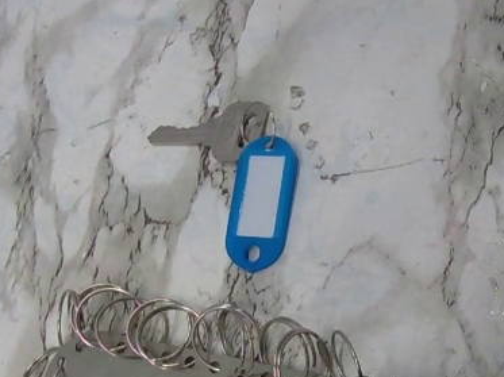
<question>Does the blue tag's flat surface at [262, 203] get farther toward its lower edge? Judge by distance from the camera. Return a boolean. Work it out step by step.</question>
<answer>Normal (right, down, forward): (-0.48, -0.36, -0.80)
Result: False</answer>
